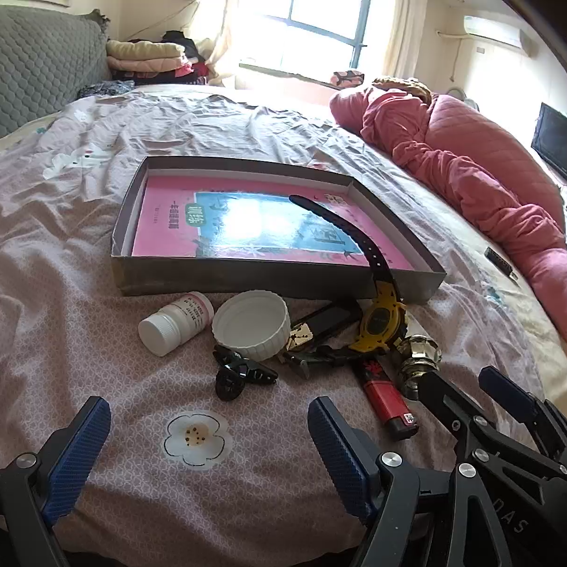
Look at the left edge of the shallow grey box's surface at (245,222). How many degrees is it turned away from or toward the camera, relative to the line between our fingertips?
toward the camera by 4 degrees

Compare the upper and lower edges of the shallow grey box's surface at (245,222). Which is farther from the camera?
the upper edge

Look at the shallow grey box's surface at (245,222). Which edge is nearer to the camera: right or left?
the left edge

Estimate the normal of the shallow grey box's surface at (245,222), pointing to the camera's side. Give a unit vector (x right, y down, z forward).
(0.26, -0.73, -0.64)

